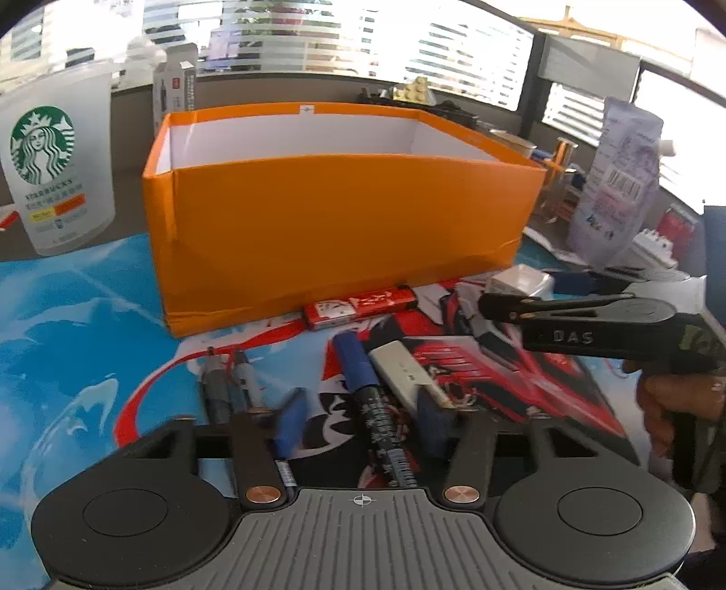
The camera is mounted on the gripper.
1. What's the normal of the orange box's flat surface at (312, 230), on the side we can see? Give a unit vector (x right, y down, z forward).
(0.43, 0.59, -0.68)
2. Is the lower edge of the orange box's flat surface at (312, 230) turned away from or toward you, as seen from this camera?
away from me
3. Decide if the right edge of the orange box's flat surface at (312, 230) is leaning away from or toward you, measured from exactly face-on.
away from me
